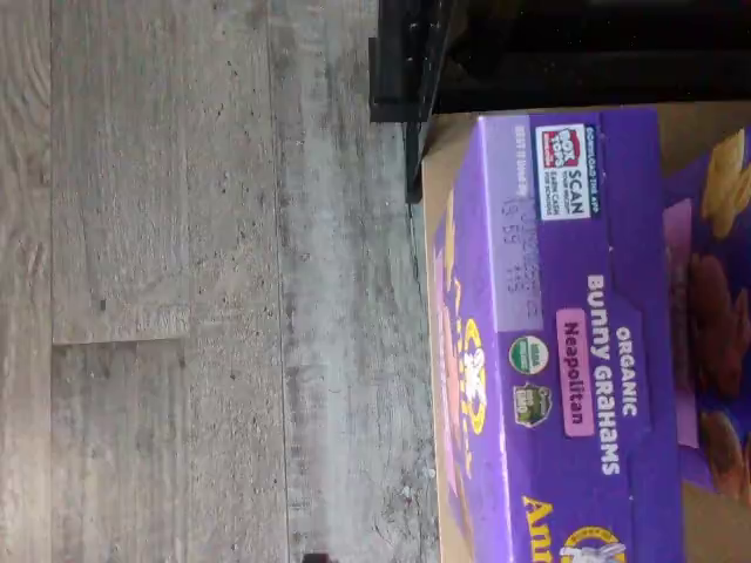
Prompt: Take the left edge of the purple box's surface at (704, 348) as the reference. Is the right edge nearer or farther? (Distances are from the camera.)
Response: nearer

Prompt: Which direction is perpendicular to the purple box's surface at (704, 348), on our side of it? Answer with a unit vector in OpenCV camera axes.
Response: x=-1.00, y=0.01, z=0.02

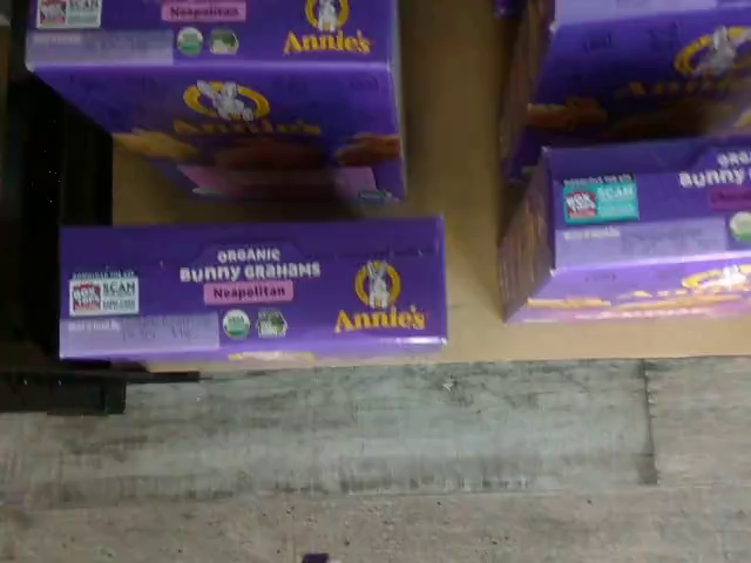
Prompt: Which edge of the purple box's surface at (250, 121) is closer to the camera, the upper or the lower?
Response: upper

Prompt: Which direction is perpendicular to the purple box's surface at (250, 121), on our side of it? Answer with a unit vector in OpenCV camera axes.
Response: x=-0.02, y=0.99, z=-0.16

